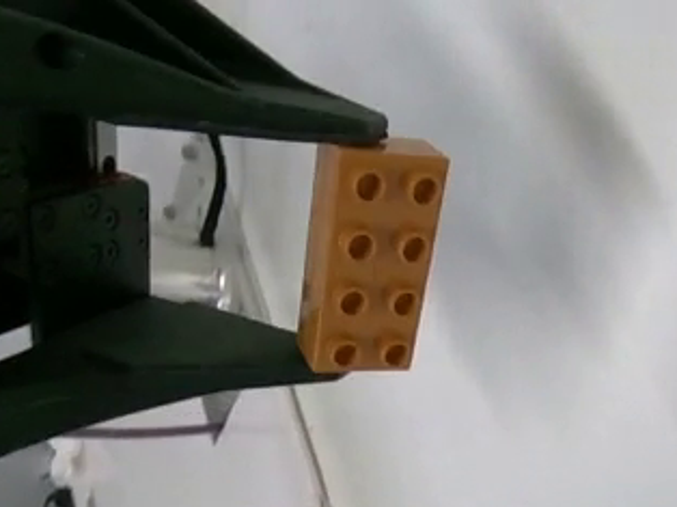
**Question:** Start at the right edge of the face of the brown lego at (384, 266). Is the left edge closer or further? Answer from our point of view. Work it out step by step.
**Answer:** Normal (right, down, forward): x=0.25, y=0.33, z=-0.91
Result: closer

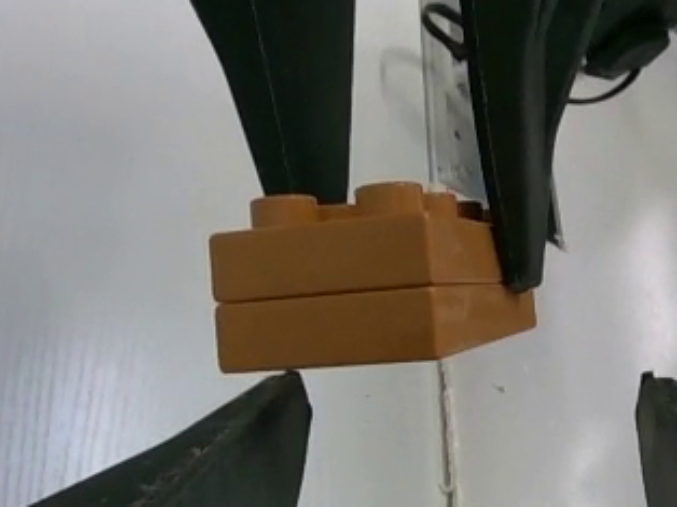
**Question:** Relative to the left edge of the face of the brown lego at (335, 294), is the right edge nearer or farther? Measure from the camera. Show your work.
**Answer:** Normal (right, down, forward): x=-0.39, y=-0.02, z=-0.92
Result: nearer

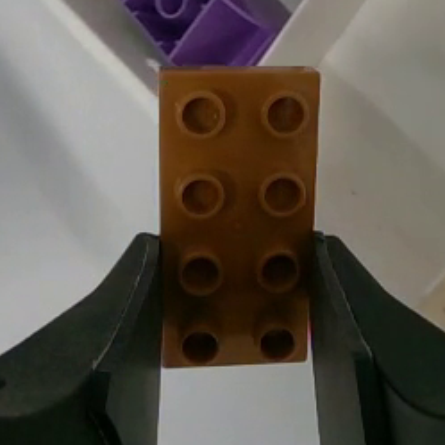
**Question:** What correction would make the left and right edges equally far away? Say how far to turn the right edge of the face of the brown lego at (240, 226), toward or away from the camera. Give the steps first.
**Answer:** Normal (right, down, forward): x=0.07, y=0.31, z=-0.95
Result: turn it 6° toward the camera

